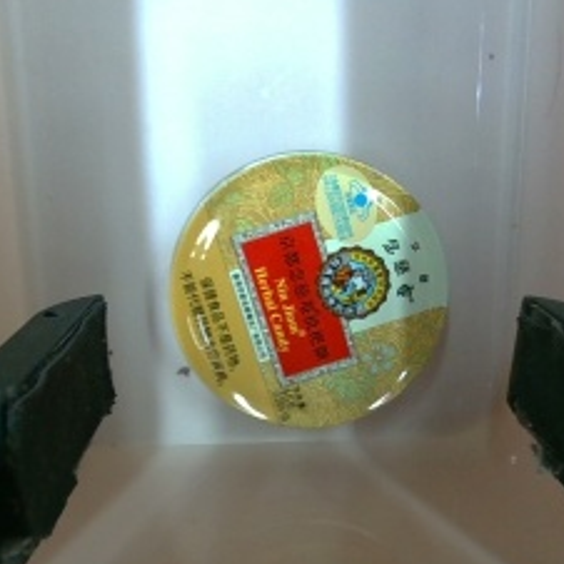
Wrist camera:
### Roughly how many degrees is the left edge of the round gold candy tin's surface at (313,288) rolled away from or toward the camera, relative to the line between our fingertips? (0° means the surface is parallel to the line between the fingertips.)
0 deg

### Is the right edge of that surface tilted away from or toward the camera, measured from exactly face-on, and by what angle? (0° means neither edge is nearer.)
6 deg away

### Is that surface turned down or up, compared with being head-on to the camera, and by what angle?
9 deg down

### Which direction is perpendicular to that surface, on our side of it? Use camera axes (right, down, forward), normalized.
x=0.05, y=0.15, z=-0.99

